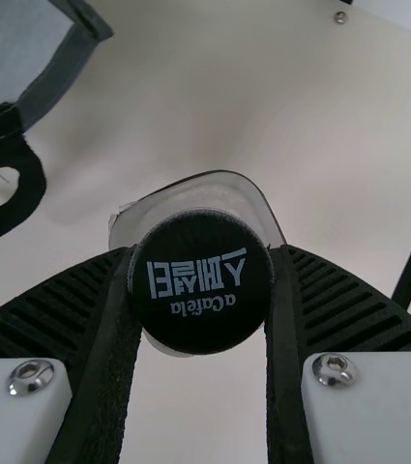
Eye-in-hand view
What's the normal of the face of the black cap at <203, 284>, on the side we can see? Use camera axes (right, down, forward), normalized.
[-0.02, 0.07, -1.00]
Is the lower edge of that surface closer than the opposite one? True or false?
false
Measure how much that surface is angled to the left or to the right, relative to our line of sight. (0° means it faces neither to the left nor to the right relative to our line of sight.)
left by 1°
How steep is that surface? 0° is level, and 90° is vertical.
10°
